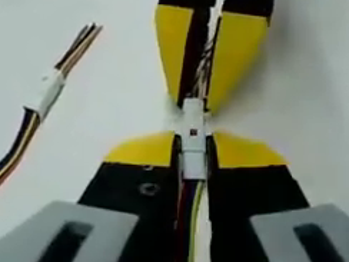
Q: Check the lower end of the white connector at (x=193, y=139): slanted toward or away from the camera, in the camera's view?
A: Toward the camera
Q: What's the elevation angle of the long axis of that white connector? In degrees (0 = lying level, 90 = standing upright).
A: 4 deg
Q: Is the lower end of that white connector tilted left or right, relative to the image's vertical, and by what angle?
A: 1 deg right
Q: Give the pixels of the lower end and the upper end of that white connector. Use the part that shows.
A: (x=194, y=179) and (x=193, y=98)
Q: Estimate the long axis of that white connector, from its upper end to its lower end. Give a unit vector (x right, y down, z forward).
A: (-0.04, 0.76, -0.65)
